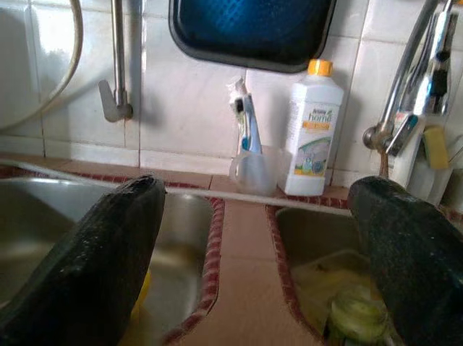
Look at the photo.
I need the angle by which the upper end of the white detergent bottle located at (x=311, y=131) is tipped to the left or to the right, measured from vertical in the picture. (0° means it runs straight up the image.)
To the right by 12 degrees.
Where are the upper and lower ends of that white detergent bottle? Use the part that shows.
(x=325, y=60) and (x=297, y=196)
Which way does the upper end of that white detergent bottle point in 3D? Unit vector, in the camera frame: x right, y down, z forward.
[0.13, -0.95, -0.27]
